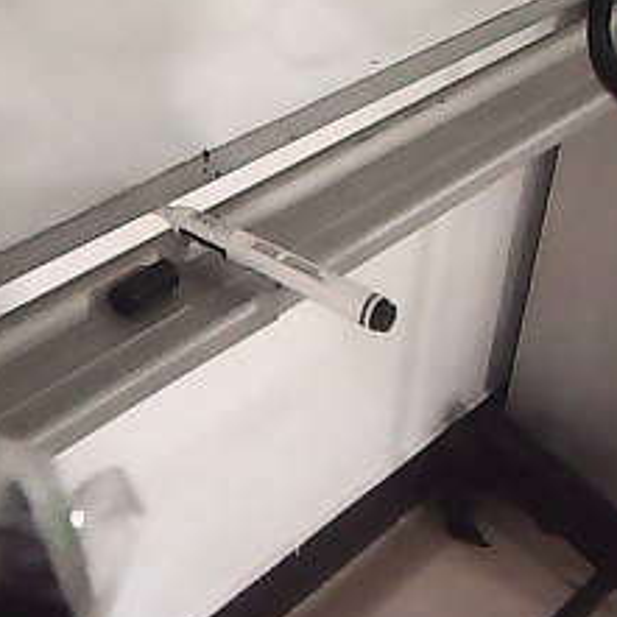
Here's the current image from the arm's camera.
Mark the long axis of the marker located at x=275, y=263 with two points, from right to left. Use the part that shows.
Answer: x=396, y=322 and x=160, y=207
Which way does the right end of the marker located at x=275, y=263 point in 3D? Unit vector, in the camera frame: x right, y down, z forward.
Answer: (0.80, 0.39, -0.45)
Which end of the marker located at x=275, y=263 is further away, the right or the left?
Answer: Left.
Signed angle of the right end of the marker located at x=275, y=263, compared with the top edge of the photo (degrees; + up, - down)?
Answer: -26
